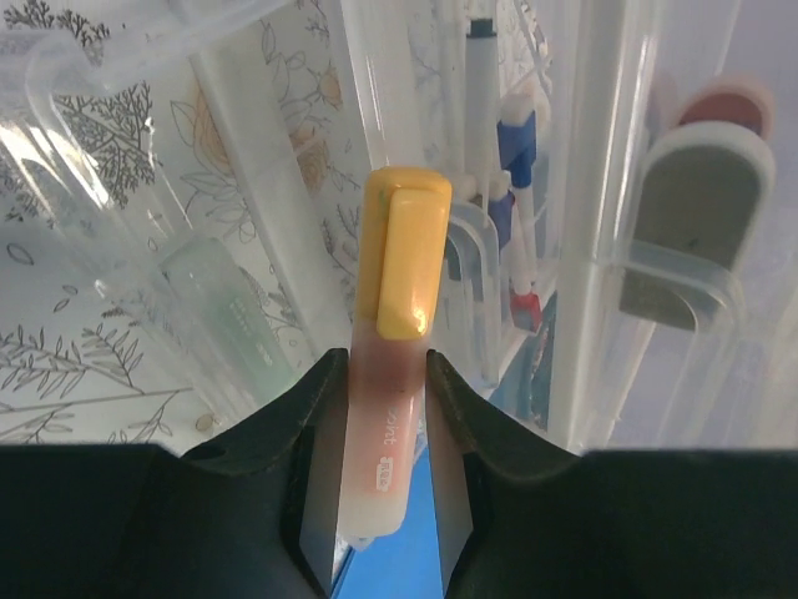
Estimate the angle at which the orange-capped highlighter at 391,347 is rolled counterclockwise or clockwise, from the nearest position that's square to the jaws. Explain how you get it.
Ends: upper 411,167; lower 369,539
Axis, lower to upper (right, down, forward): x=0.10, y=-0.91, z=-0.41
Fingers: x=-0.01, y=-0.76, z=0.65
Result: Clockwise by 6°.

